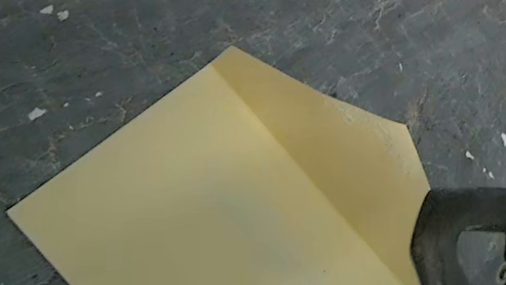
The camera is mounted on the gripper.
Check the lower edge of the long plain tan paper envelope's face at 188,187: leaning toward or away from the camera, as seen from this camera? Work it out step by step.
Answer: Normal (right, down, forward): [0.54, -0.47, -0.70]
Result: Toward the camera
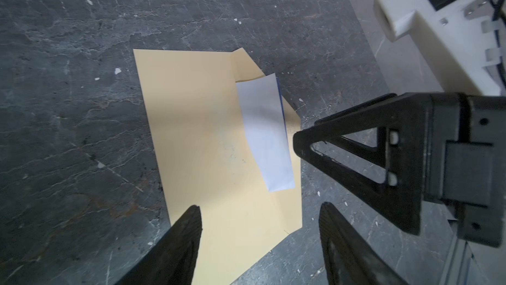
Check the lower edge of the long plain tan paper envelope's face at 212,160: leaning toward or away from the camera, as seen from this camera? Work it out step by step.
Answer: Normal (right, down, forward): [0.50, -0.21, -0.84]
Result: Toward the camera
